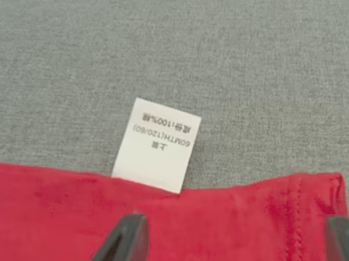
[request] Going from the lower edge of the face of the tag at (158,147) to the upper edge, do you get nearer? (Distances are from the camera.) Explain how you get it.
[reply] Normal (right, down, forward): (0.11, -0.24, -0.97)
Result: No.
